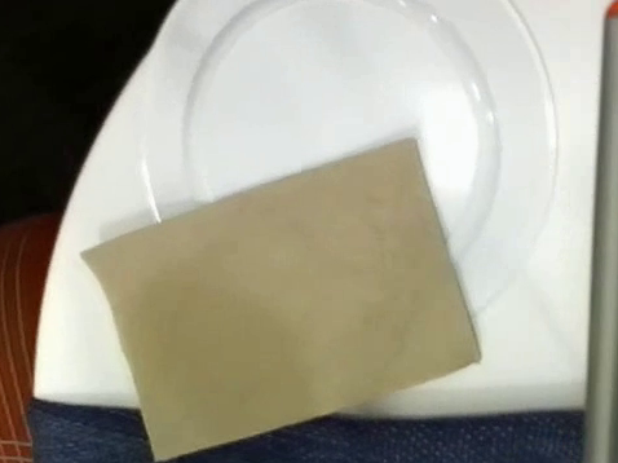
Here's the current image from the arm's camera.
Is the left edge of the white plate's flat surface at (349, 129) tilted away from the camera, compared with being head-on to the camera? yes
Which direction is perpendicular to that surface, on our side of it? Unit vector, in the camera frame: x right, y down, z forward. [-0.29, 0.07, -0.96]
